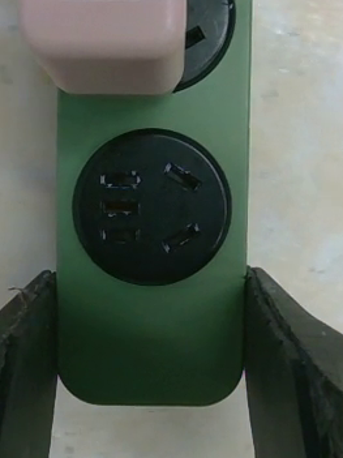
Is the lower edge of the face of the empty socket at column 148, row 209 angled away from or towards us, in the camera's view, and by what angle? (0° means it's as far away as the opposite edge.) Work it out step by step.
Normal (right, down, forward): x=0.06, y=0.13, z=-0.99
Result: 6° away.
